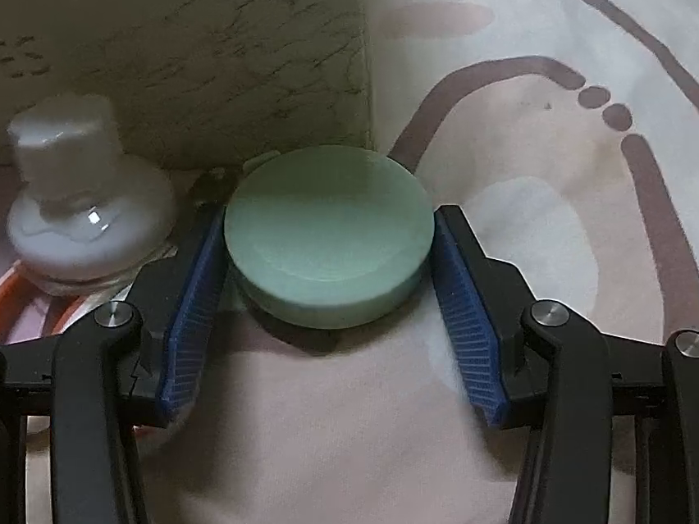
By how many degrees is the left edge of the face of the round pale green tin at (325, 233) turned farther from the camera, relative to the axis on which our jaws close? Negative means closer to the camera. 2
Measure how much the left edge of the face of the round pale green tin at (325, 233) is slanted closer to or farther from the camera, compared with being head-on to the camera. Farther by 3 degrees
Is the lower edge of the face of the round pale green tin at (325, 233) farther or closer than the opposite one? Closer
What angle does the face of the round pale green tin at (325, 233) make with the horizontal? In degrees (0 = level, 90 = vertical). 4 degrees
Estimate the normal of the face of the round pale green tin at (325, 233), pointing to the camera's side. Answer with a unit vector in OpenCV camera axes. (0.00, -0.51, -0.86)
